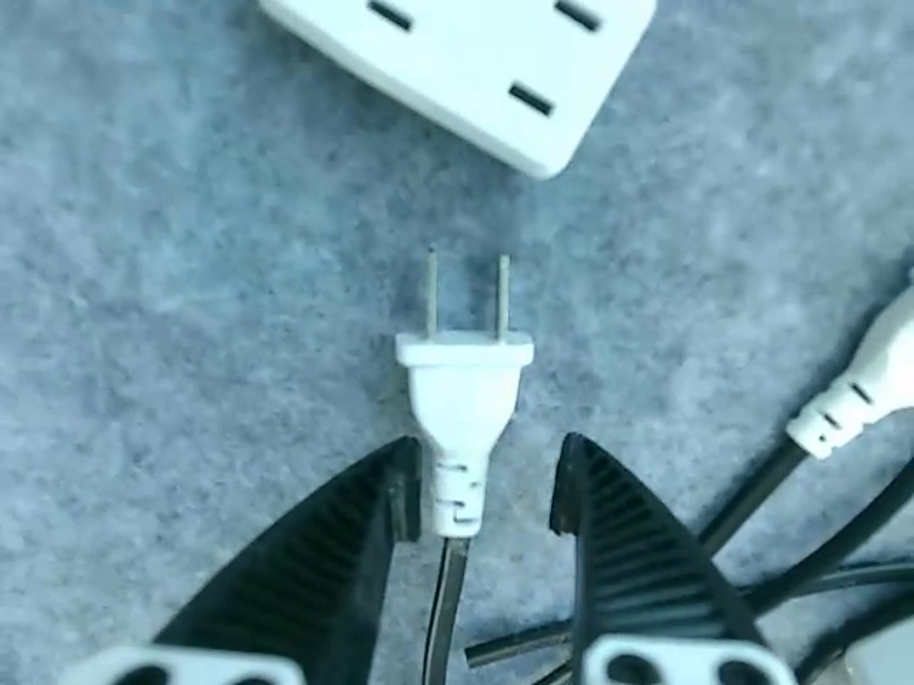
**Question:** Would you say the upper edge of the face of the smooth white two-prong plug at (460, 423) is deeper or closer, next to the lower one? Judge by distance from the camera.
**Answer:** closer

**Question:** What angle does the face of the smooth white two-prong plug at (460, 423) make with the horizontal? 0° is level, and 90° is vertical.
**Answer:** 1°

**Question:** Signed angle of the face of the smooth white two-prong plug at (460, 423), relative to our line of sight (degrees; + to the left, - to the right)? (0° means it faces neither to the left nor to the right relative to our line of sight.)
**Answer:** 1

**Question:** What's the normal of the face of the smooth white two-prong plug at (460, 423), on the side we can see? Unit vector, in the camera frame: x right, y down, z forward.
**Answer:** x=-0.01, y=0.35, z=-0.93

